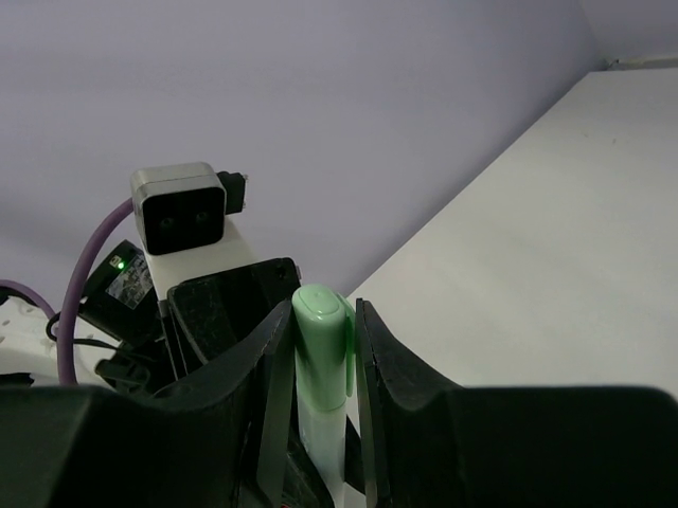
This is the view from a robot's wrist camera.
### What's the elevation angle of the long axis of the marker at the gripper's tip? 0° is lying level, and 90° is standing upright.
49 degrees

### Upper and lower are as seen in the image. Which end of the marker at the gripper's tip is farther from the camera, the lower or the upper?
lower

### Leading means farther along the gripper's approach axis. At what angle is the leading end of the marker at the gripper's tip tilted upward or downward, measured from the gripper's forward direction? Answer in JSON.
{"direction": "up", "degrees": 70}

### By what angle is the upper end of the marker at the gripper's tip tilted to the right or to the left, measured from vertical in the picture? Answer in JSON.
{"direction": "left", "degrees": 1}

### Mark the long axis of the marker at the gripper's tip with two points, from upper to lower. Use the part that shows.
[321, 284] and [327, 507]

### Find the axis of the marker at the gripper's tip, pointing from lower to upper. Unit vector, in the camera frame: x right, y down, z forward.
[0.00, -0.87, -0.49]

